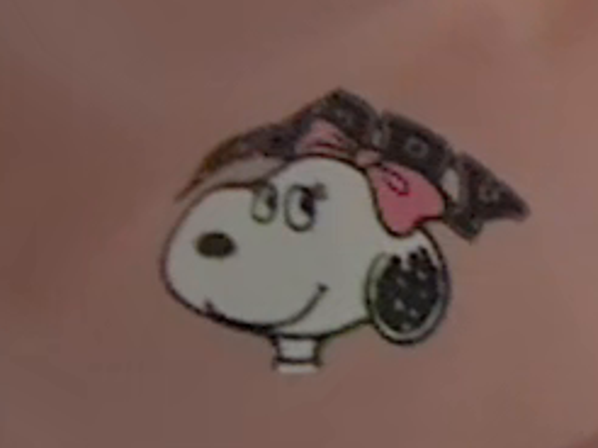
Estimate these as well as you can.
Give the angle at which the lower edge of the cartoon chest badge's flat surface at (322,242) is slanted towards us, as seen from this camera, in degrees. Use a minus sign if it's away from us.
9

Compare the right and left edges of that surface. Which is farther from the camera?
right

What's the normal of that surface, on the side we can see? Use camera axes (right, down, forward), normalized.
(0.59, -0.13, -0.80)

